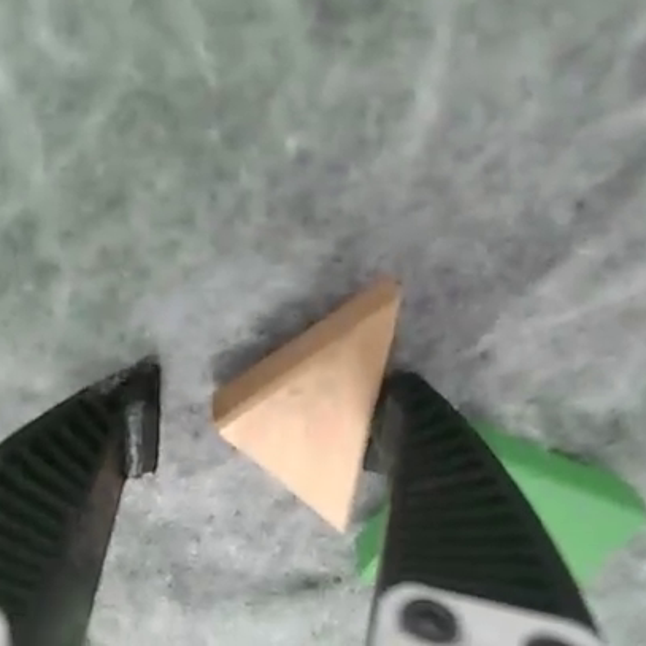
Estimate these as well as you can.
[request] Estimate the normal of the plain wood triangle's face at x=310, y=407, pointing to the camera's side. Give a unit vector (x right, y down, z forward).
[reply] [0.23, 0.64, -0.73]
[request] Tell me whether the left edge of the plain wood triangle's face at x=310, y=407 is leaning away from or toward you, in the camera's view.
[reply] Toward.
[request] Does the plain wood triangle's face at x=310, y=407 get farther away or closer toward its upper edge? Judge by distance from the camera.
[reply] Closer.
